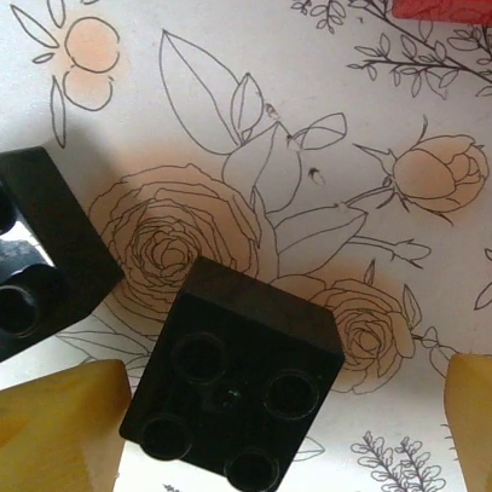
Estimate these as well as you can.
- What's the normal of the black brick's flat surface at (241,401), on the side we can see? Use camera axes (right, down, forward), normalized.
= (-0.07, 0.24, -0.97)
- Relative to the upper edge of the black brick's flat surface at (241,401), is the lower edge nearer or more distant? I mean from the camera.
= more distant
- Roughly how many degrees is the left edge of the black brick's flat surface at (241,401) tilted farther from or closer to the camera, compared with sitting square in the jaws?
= 0°
